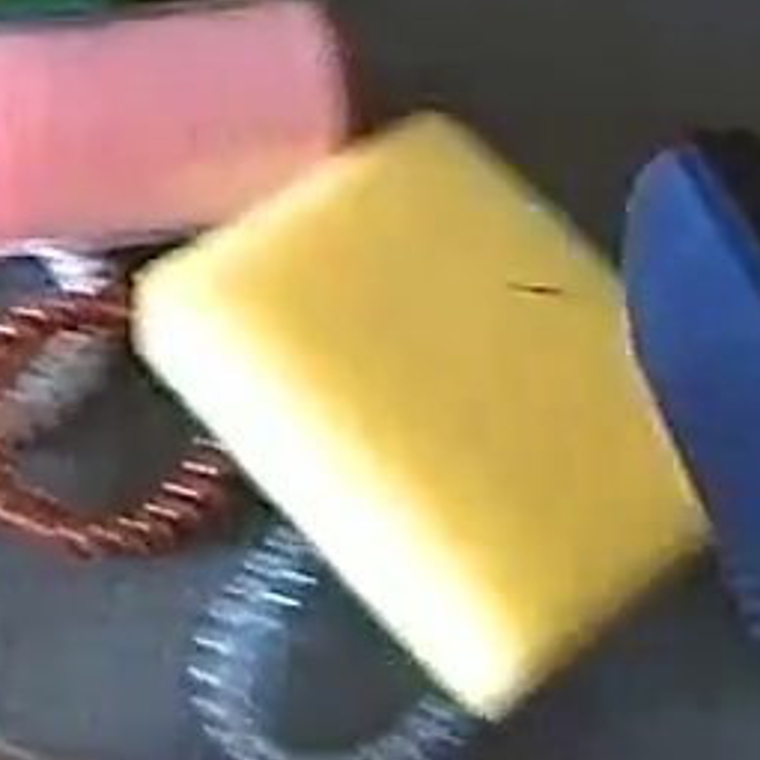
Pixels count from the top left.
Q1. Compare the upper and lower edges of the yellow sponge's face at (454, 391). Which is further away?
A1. Upper.

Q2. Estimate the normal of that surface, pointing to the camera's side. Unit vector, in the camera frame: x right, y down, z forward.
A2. (0.06, -0.49, -0.87)

